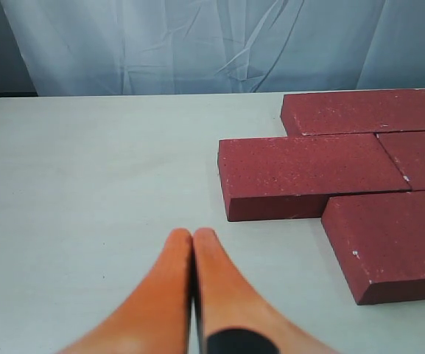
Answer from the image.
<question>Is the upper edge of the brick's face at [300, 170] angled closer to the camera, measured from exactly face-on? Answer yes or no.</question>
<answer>no</answer>
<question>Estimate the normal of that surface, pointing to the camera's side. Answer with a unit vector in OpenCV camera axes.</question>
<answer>x=0.04, y=-0.70, z=-0.71</answer>
